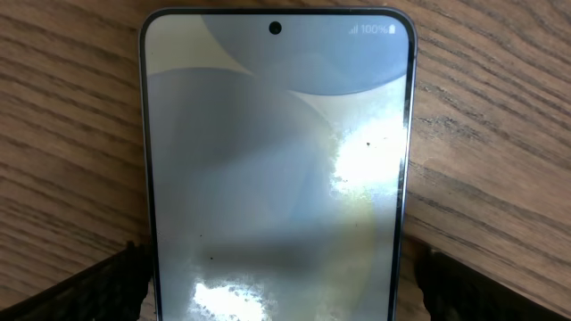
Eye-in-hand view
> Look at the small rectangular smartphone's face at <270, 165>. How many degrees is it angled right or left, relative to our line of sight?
Left by 4 deg
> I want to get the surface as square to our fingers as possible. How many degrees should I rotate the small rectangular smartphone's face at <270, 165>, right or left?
Turn it right by 1 deg
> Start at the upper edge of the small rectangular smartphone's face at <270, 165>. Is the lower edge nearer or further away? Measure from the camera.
Further away
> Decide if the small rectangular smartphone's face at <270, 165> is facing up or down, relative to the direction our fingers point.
Up
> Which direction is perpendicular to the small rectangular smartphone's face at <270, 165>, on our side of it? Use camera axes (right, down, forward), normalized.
(-0.01, 0.17, -0.99)
